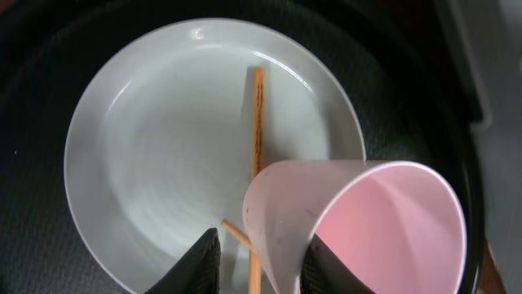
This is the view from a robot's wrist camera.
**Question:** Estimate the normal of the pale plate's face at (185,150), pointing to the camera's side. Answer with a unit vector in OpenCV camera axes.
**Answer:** x=0.01, y=0.09, z=-1.00

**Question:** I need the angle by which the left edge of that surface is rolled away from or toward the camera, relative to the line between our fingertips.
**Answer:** Toward by 1 degree

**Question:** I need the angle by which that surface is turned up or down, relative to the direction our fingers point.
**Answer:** Up by 21 degrees

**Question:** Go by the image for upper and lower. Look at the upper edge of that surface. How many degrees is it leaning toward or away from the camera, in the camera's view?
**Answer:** Toward by 6 degrees

